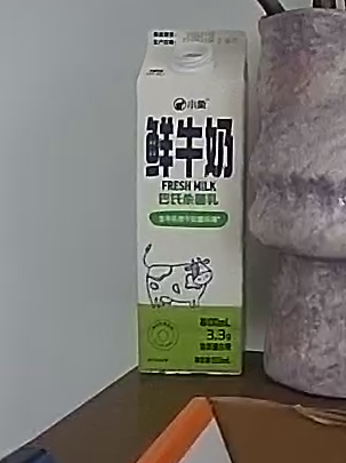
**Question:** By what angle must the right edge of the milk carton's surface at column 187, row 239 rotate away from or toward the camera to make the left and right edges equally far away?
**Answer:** turn it 7 deg away from the camera

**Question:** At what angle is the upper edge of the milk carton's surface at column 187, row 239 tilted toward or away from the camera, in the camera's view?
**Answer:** 8 deg toward

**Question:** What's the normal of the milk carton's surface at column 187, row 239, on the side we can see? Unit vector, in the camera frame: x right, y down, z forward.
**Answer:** [-0.14, 0.13, -0.98]

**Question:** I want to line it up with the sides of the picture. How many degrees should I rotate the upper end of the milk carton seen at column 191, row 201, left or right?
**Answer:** 0 deg

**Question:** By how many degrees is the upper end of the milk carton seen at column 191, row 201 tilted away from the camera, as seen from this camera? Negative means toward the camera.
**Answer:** -5

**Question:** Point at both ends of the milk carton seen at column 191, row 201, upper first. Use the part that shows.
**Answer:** column 194, row 30 and column 191, row 373

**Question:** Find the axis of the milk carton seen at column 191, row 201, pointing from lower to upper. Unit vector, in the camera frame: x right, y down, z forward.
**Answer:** [0.00, -0.99, -0.12]

